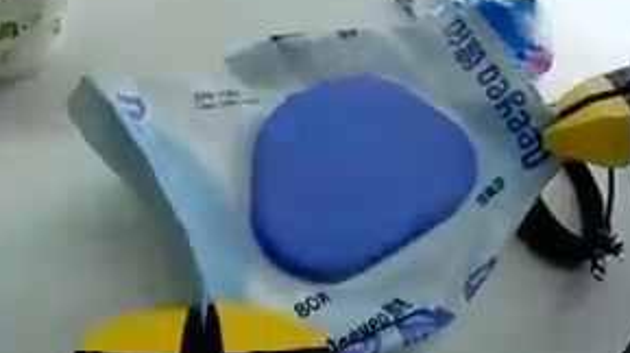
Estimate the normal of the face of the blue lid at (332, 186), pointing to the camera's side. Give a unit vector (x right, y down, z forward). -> [0.46, -0.48, -0.75]
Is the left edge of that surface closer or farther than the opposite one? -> Closer.
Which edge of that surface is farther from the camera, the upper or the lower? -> Upper.
